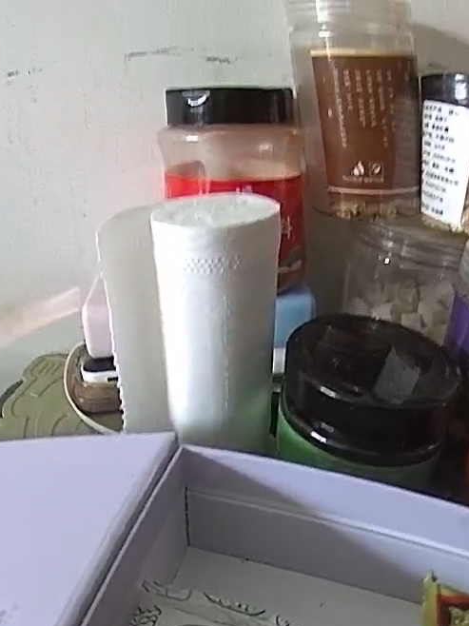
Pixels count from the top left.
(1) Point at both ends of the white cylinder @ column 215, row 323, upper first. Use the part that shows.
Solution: column 205, row 195 and column 224, row 452
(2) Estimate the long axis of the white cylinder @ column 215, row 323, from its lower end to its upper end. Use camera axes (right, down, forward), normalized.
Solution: [-0.04, -0.92, -0.38]
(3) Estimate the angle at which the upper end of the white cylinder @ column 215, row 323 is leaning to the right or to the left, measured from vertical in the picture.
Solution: Left by 4 degrees
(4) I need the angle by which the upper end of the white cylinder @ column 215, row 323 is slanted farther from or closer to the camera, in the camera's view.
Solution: Closer by 25 degrees
